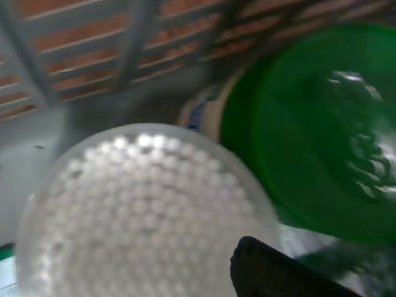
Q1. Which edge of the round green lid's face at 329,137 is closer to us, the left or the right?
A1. Left

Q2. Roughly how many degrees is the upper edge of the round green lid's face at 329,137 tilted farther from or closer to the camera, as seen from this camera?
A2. 3 degrees farther

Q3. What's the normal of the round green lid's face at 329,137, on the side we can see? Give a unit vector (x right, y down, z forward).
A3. x=0.32, y=-0.01, z=-0.95

